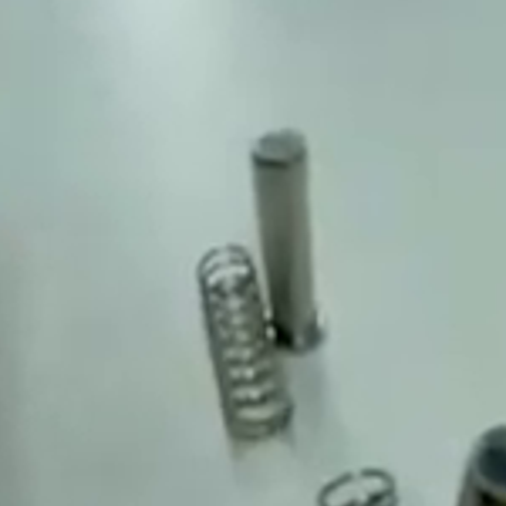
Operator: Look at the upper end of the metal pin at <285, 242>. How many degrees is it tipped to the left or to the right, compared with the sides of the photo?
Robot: 5° left.
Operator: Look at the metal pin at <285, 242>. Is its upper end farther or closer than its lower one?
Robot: Closer.
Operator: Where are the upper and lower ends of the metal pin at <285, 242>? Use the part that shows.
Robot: <276, 132> and <296, 353>
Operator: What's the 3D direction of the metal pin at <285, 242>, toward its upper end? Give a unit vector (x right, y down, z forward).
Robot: [-0.10, -0.73, -0.68]
